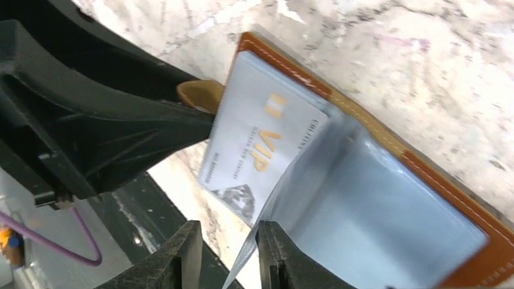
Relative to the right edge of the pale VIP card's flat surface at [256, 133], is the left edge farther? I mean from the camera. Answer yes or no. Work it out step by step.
Normal (right, down, forward): [-0.55, 0.28, -0.79]
Result: yes

